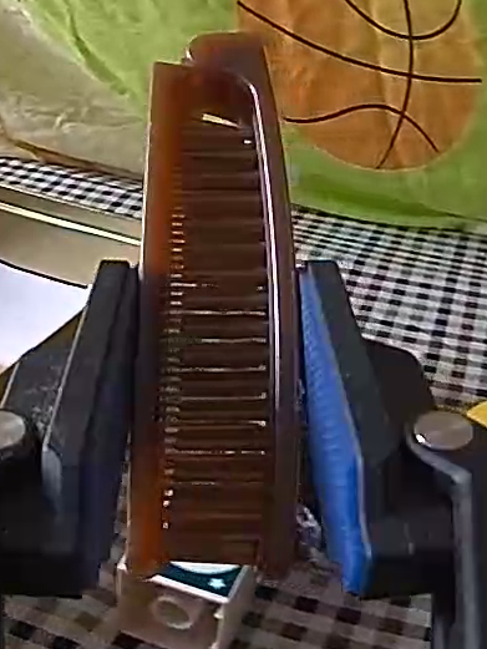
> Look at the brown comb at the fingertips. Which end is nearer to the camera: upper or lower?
Lower.
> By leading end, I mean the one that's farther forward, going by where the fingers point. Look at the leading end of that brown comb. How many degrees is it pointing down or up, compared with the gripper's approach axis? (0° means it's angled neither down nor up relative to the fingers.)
Up by 39°.
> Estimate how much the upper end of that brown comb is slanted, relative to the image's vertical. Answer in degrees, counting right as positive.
-1
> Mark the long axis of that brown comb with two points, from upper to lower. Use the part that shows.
(212, 35) and (222, 576)
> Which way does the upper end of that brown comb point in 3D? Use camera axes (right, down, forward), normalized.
(-0.03, -0.95, 0.31)
